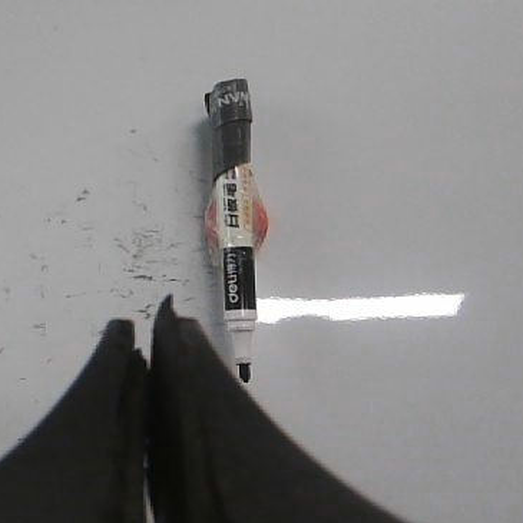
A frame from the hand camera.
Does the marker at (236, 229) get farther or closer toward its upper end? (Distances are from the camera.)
farther
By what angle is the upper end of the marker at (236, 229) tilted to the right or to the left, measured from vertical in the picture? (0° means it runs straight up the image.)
to the left by 3 degrees
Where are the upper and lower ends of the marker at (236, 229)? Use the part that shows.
(228, 79) and (244, 381)
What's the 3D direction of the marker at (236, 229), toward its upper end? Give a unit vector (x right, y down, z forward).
x=-0.05, y=-0.99, z=0.11
